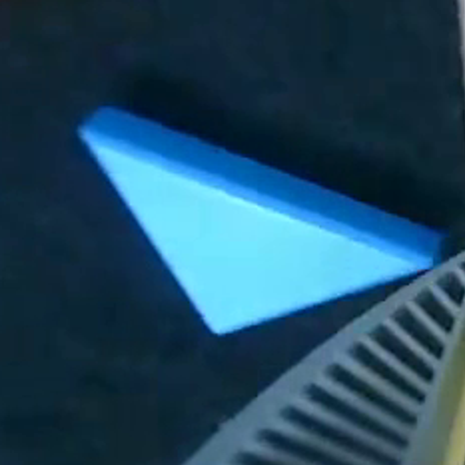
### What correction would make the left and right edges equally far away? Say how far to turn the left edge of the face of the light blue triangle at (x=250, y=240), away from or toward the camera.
Turn it toward the camera by 20°.

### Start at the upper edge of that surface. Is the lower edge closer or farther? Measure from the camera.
Farther.

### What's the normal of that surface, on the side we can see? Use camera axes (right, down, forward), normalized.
(-0.30, 0.55, -0.78)

